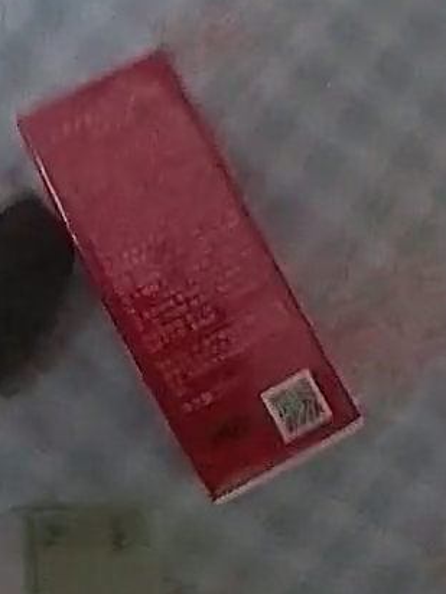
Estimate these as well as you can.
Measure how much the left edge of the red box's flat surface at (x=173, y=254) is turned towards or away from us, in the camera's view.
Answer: 4° towards.
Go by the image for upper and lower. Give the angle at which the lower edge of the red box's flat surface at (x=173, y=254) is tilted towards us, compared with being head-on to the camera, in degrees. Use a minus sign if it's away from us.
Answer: 6
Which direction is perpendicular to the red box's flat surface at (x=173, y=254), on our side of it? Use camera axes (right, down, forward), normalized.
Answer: [0.12, -0.05, -0.99]
